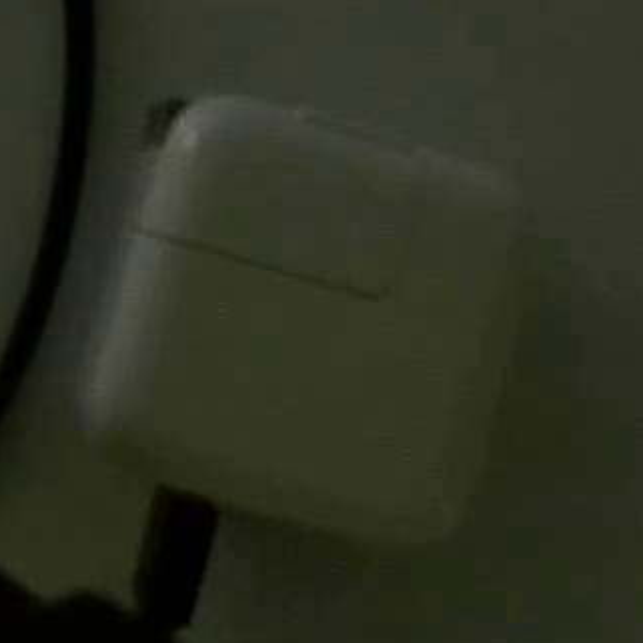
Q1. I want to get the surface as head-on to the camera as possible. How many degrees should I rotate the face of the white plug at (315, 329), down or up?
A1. turn it up by 8 degrees

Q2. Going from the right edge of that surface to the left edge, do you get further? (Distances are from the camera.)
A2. no

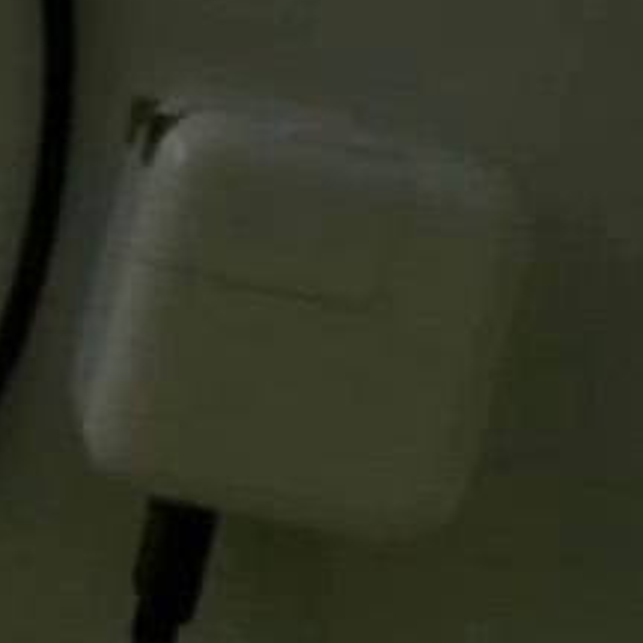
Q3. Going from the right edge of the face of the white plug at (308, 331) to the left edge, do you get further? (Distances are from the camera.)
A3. no

